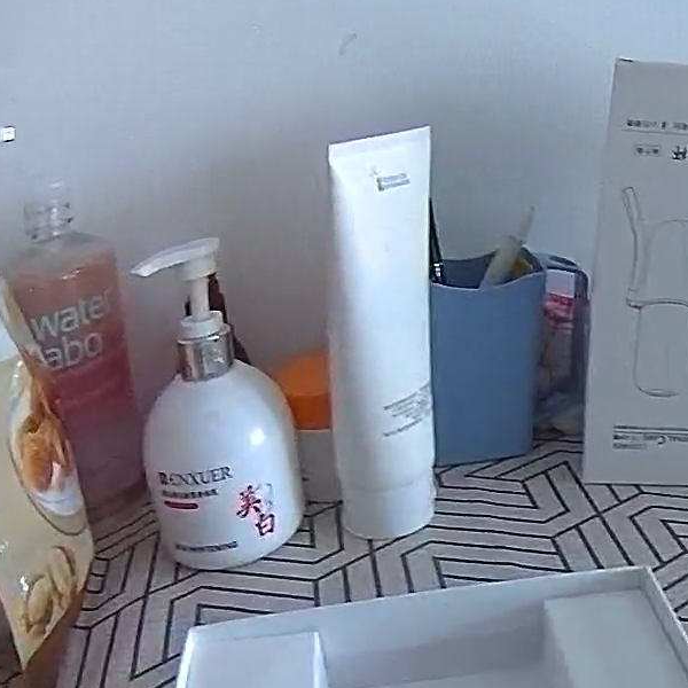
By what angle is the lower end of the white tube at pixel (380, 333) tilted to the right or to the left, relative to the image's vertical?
right by 1°

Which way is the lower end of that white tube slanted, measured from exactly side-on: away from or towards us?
away

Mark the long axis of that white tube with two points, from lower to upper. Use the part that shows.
(393, 537) and (383, 129)

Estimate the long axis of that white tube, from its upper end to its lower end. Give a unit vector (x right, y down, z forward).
[0.08, 0.96, 0.25]

